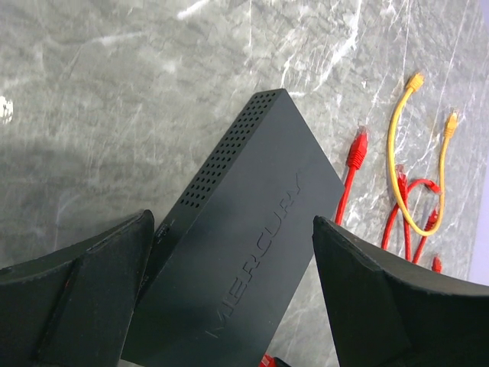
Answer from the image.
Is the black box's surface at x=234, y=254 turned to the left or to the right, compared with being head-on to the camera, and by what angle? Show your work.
Normal (right, down, forward): (0.65, 0.07, -0.76)
Result: right by 40°
